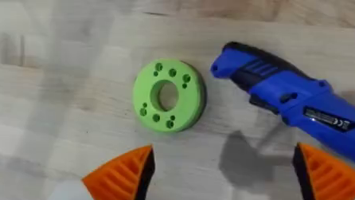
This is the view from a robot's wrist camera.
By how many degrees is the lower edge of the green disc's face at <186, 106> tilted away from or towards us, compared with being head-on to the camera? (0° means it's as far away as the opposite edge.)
3 degrees towards
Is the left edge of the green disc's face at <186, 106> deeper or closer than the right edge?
Deeper
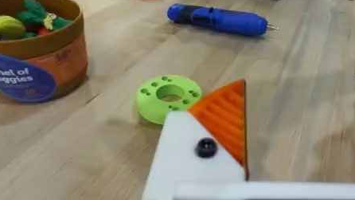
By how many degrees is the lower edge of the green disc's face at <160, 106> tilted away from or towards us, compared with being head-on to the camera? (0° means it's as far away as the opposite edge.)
48 degrees towards
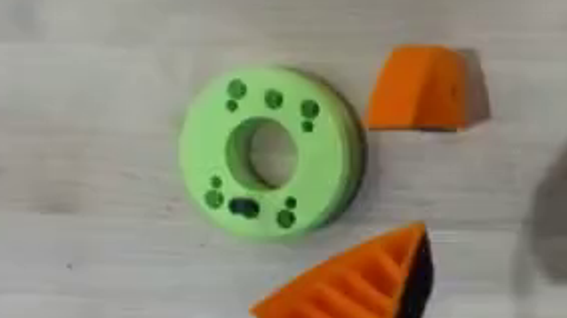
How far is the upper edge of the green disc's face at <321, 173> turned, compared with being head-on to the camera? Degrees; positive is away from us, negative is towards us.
-3
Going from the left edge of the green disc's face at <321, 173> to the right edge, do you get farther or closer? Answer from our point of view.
Closer
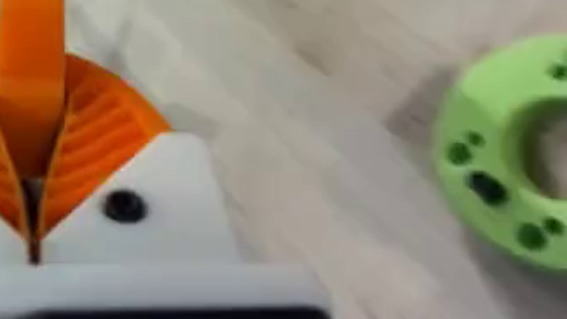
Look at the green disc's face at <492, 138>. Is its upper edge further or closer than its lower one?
Further
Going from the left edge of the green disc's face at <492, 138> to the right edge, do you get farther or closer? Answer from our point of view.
Closer
